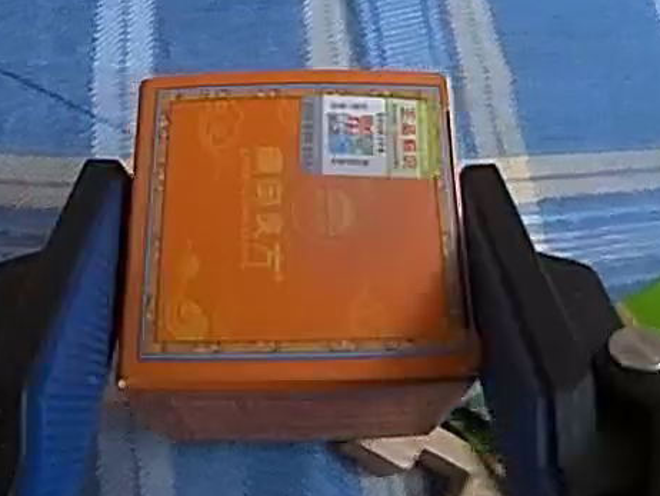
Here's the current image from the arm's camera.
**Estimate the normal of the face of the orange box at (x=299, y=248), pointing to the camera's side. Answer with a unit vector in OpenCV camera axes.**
x=0.02, y=-0.29, z=-0.96

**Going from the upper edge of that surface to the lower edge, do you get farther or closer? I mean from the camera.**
closer

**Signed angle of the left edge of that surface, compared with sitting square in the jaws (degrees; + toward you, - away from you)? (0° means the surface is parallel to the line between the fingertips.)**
-1

